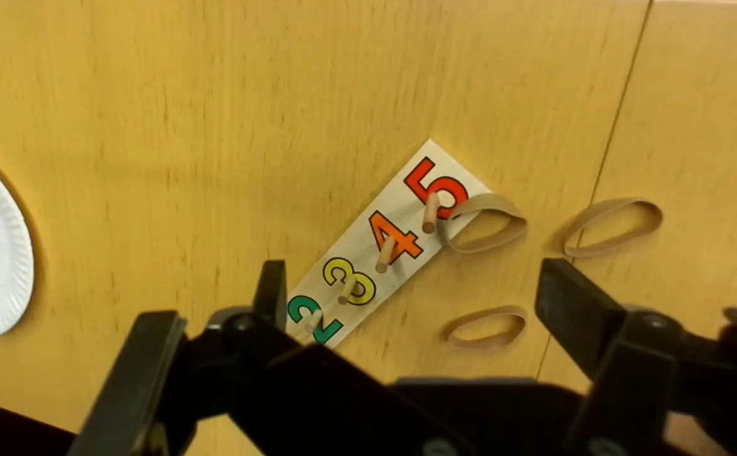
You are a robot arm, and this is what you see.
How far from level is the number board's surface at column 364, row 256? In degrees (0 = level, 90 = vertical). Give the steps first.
Normal (right, down, forward): (-0.24, 0.32, -0.91)
Up: (-0.22, 0.34, -0.91)
Result: 2 degrees

